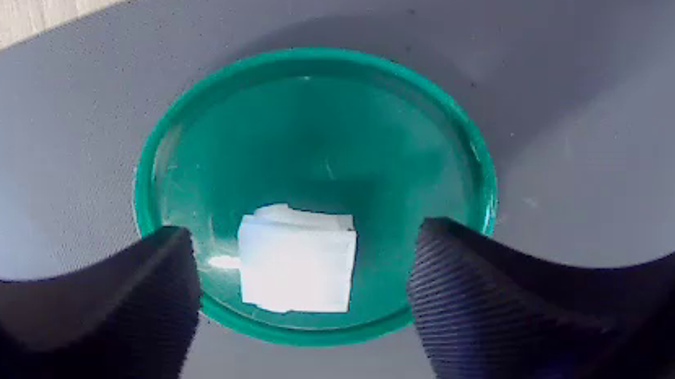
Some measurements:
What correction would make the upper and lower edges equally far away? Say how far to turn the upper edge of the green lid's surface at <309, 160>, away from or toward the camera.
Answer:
Turn it away from the camera by 17°
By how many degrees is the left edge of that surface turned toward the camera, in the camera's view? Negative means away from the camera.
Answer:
0
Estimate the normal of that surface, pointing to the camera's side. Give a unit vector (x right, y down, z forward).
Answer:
x=0.05, y=0.36, z=-0.93
